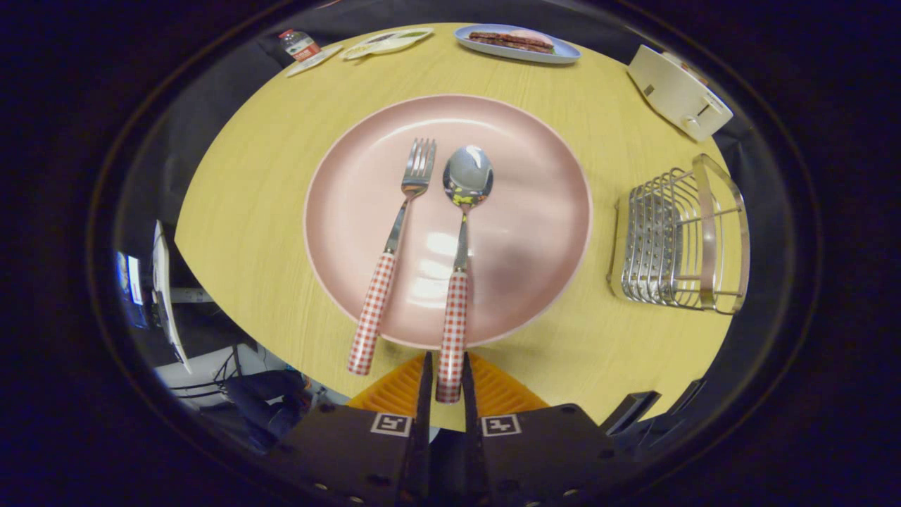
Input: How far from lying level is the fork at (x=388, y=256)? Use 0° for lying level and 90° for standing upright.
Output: 12°
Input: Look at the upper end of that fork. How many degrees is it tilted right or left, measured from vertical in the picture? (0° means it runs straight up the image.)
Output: right by 17°
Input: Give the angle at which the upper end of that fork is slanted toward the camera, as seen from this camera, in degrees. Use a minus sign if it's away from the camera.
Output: -21
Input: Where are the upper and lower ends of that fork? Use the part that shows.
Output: (x=433, y=140) and (x=360, y=375)
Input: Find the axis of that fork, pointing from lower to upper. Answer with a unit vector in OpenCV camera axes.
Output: x=0.18, y=-0.93, z=0.32
